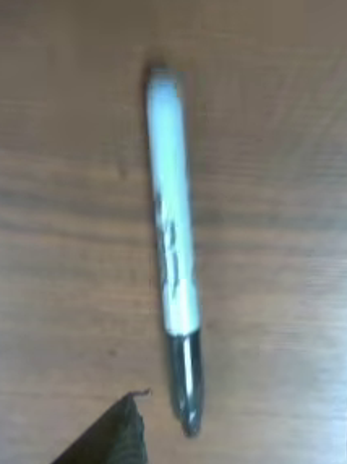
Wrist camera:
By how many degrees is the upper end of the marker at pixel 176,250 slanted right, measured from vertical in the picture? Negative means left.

-5

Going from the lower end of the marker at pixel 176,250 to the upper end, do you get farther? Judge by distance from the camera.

no

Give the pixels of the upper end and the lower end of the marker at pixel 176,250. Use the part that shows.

161,68 and 191,436

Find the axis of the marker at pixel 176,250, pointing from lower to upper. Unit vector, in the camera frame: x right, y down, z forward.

x=-0.07, y=-0.92, z=-0.38

